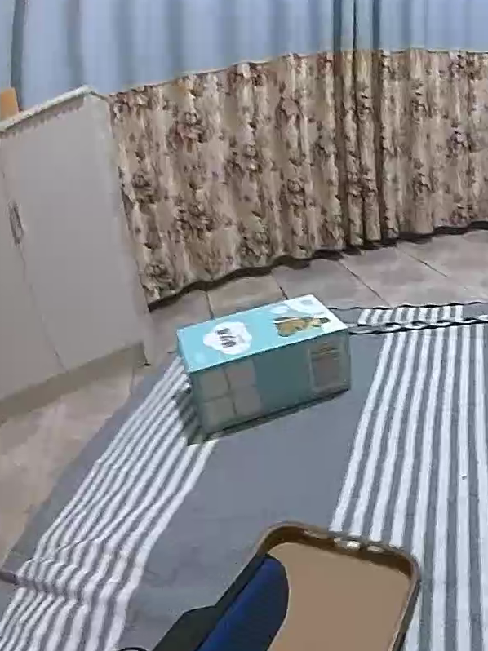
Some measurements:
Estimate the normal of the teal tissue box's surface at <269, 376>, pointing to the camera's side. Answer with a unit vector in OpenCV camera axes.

x=0.20, y=0.27, z=-0.94

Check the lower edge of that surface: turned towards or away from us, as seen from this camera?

away

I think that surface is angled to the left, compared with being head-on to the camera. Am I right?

no

